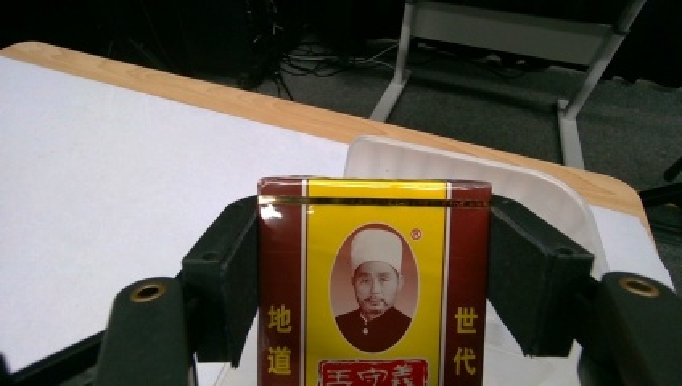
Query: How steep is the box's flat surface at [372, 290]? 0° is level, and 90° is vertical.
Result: 44°
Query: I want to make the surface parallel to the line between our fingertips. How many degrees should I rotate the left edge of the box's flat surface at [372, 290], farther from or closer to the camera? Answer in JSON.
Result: {"turn": "farther", "degrees": 1}
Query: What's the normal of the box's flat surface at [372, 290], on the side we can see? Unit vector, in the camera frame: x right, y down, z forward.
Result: (0.03, 0.03, -1.00)
